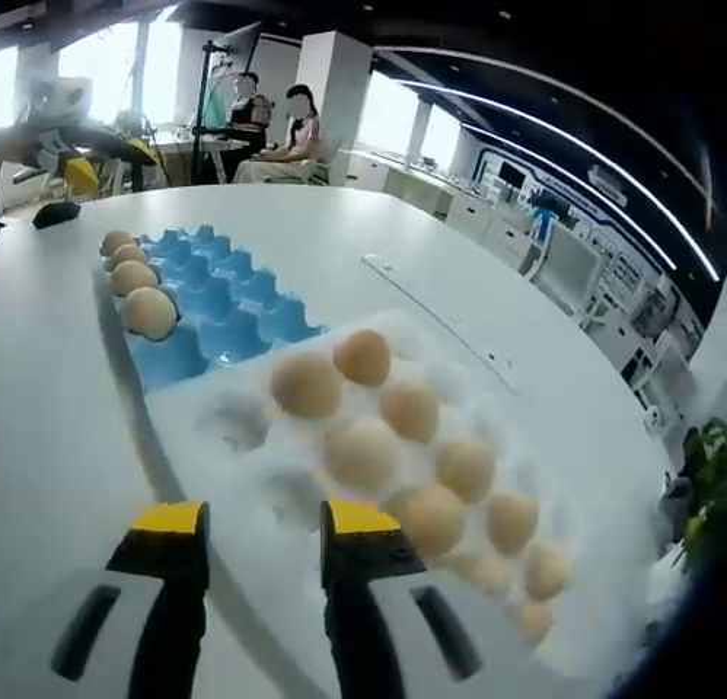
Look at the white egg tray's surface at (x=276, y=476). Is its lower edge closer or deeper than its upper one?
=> closer
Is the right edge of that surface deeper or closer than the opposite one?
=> deeper
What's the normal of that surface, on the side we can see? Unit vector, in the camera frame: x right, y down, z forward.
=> (0.34, -0.72, -0.61)
